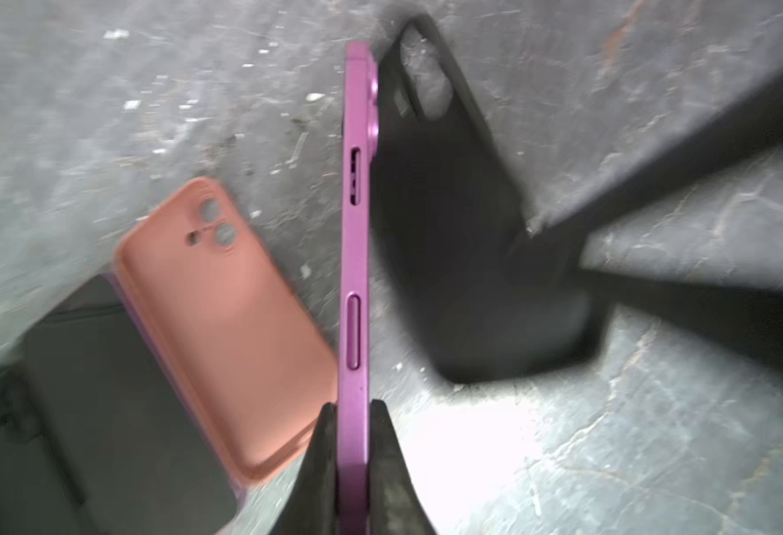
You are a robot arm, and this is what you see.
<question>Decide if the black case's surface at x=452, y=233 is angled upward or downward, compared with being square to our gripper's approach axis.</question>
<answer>Up.</answer>
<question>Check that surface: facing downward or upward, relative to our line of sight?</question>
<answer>Up.</answer>
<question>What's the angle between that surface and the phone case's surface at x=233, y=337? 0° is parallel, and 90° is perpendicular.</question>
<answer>0°.</answer>
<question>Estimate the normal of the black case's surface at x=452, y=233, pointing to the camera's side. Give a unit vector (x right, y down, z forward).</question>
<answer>(0.03, -0.10, -0.99)</answer>
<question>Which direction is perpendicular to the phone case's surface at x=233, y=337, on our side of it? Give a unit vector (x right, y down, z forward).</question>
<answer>(0.04, -0.10, -0.99)</answer>
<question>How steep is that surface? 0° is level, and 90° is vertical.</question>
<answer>0°.</answer>
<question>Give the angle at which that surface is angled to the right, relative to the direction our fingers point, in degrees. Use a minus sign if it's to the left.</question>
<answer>-7</answer>
